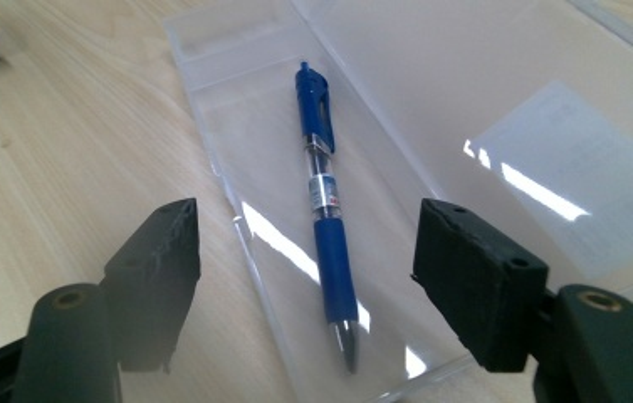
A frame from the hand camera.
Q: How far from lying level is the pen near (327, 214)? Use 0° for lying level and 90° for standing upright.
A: 1°
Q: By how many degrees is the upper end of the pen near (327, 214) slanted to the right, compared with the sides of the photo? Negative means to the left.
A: -7
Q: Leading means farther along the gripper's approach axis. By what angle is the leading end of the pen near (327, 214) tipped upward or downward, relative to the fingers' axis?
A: 43° up
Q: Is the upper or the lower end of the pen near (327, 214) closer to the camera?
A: lower
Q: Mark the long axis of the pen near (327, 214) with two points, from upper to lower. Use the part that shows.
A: (307, 62) and (347, 372)
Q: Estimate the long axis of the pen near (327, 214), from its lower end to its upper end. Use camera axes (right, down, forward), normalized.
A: (-0.10, -0.87, 0.49)
